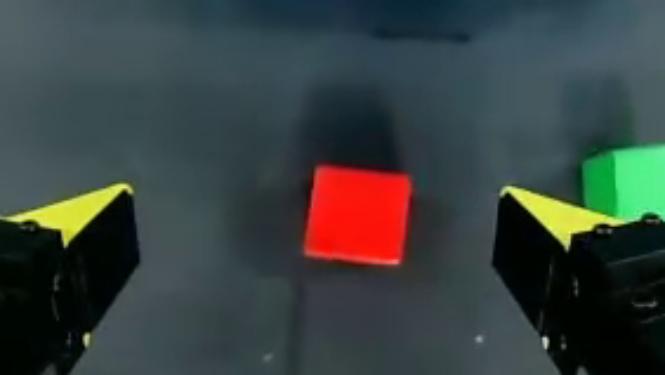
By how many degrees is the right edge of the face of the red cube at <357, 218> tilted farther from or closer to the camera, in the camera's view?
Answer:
0°
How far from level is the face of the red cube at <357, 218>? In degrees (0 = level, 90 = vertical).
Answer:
2°
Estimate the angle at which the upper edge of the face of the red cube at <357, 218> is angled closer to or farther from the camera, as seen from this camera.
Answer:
3° farther from the camera
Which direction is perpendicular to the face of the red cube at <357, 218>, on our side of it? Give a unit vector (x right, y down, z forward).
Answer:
[-0.04, -0.12, -0.99]
